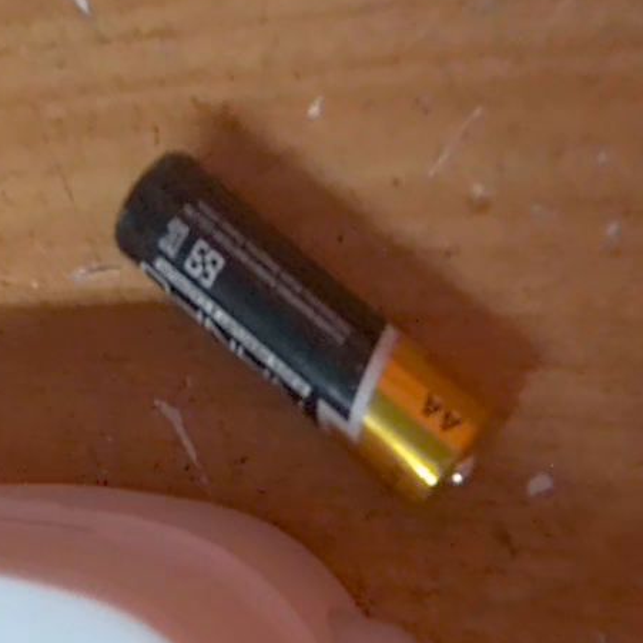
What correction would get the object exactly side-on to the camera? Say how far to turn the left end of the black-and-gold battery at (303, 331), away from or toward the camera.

turn it 15° toward the camera

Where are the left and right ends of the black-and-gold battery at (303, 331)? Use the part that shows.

(134, 187) and (468, 472)

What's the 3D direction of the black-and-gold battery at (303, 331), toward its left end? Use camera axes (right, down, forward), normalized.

x=-0.76, y=-0.60, z=0.24

